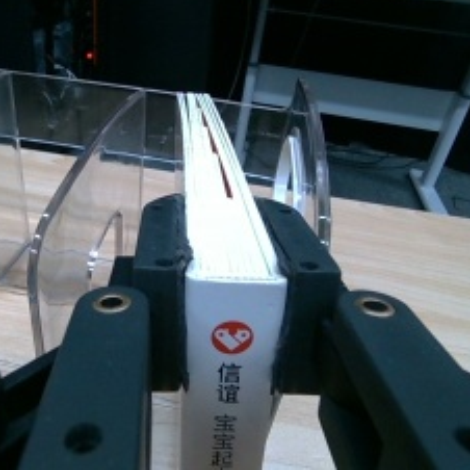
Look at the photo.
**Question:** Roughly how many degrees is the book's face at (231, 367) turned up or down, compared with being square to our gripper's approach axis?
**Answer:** Down by 6 deg.

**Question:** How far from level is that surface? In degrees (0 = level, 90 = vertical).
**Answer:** 80 deg.

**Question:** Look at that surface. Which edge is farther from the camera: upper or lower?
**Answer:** The lower edge.

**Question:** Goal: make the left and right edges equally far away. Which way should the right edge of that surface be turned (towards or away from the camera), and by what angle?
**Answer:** Turn it towards the camera by 7 deg.

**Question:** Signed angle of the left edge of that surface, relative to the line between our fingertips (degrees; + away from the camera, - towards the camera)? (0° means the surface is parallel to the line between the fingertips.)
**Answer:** 0

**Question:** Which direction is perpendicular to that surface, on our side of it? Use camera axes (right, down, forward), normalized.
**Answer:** x=0.11, y=0.43, z=-0.89

